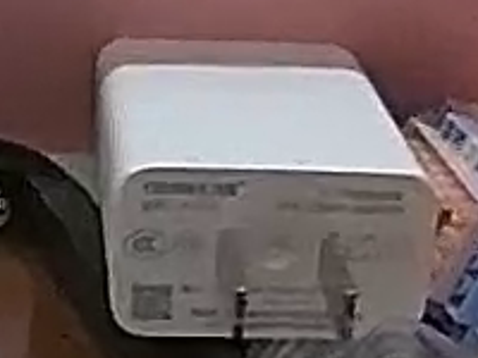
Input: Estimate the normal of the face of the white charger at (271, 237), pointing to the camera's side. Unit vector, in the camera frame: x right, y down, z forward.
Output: x=0.13, y=0.30, z=-0.94
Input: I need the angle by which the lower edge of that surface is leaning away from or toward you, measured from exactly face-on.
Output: 20 degrees away from me.
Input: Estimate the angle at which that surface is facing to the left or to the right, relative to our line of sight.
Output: 9 degrees to the right.
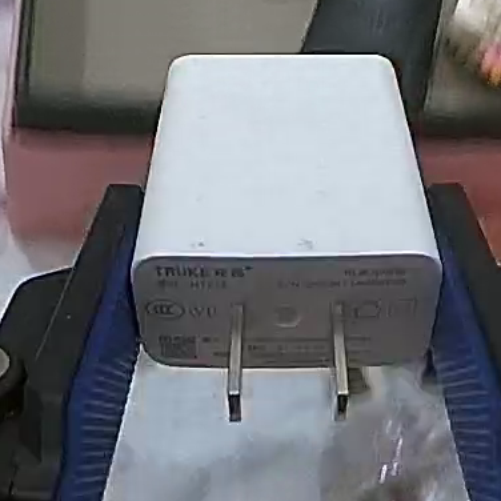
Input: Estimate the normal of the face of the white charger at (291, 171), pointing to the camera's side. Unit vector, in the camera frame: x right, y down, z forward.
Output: x=-0.08, y=-0.62, z=-0.78
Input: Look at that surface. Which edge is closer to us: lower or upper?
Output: The lower edge.
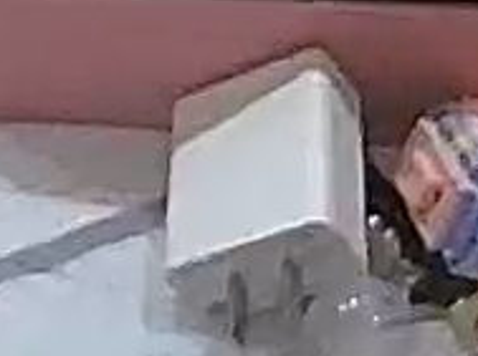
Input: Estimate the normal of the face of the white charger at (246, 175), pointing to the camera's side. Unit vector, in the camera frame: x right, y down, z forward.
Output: x=-0.49, y=-0.56, z=-0.67
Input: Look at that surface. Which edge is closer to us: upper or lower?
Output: The lower edge.
